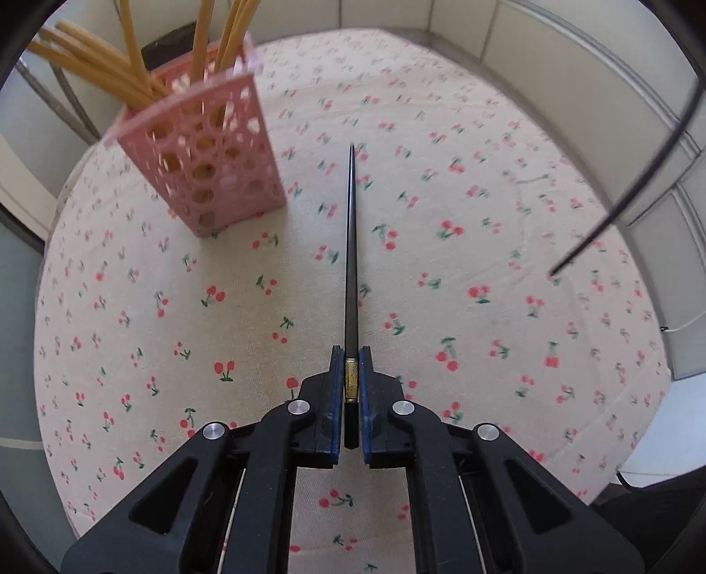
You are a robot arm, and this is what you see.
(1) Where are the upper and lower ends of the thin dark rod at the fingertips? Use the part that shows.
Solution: (352, 143) and (351, 360)
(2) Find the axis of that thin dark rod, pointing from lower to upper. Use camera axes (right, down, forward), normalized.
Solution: [0.00, -0.91, 0.42]
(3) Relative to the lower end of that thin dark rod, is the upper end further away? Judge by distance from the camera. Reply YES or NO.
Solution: YES
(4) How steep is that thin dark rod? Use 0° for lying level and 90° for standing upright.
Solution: 4 degrees.
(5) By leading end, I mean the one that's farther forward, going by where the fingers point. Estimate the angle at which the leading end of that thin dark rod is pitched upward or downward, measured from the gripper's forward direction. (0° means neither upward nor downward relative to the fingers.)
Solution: 50 degrees up.
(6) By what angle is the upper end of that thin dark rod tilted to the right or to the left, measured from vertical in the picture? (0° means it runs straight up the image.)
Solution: 0 degrees.
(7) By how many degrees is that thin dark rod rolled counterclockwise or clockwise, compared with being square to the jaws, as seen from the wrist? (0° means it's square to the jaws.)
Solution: 0 degrees.
